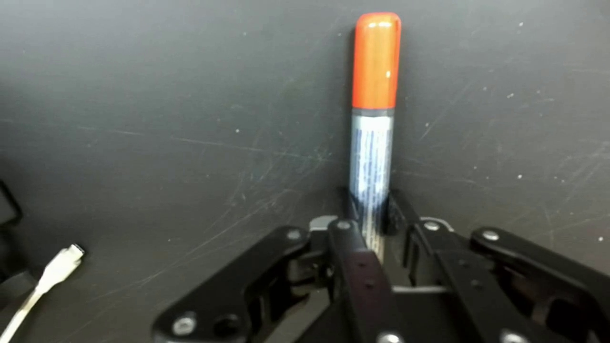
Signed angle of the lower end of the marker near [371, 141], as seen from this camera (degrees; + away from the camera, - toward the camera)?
15
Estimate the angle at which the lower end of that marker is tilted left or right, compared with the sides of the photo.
Left by 2°.
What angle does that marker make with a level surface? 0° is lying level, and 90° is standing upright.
0°.
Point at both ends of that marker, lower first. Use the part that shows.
[368, 260] and [375, 13]
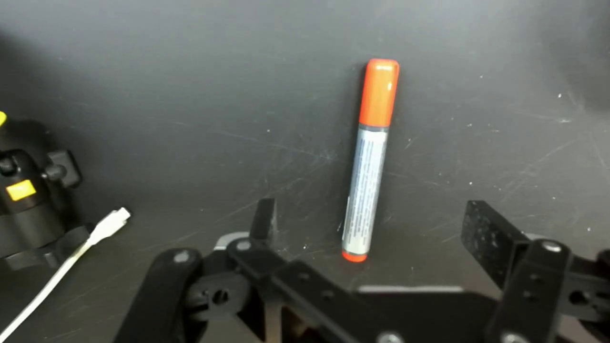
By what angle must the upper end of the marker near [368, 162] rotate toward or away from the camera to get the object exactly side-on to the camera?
Turn it away from the camera by 21°.
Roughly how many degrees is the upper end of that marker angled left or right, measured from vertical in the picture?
Right by 9°.
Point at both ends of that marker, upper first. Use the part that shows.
[384, 59] and [353, 262]
